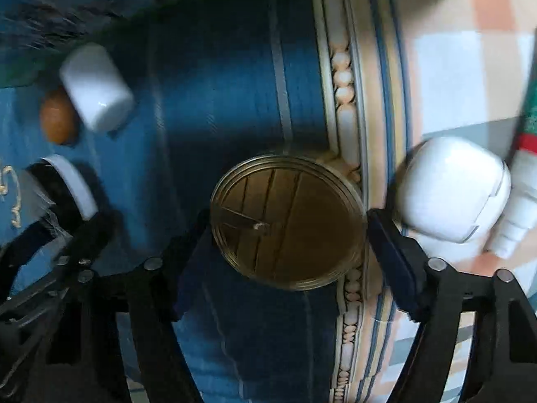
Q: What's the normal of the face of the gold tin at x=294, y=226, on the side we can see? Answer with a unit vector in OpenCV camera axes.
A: (-0.19, 0.38, -0.90)
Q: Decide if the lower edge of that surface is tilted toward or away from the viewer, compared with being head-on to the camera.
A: away from the viewer
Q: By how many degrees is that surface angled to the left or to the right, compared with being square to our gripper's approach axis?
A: 6 degrees to the left
